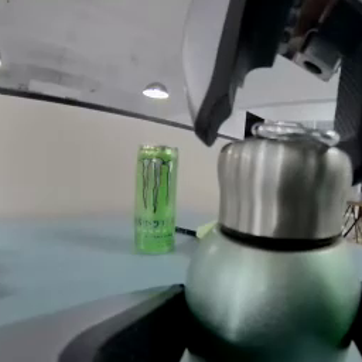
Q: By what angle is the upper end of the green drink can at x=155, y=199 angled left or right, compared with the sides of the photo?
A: 3° right.
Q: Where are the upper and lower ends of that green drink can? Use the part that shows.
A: x=159, y=145 and x=154, y=253
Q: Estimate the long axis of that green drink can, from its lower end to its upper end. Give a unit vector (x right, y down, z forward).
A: [0.08, -0.99, -0.07]
